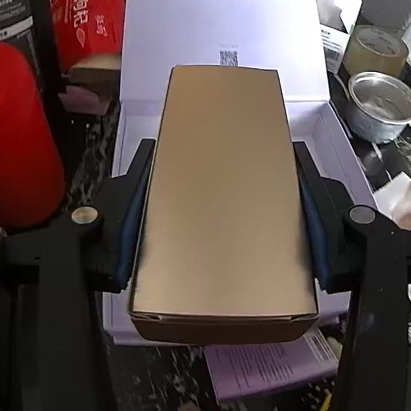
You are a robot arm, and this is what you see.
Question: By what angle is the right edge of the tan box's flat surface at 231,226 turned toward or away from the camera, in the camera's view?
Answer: away from the camera by 3°

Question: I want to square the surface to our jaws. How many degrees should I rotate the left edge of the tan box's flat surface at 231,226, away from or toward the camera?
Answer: 0°

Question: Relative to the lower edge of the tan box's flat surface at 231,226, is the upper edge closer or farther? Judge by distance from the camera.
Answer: farther

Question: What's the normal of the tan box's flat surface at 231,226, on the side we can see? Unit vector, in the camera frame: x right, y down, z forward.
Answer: (-0.01, -0.53, -0.85)

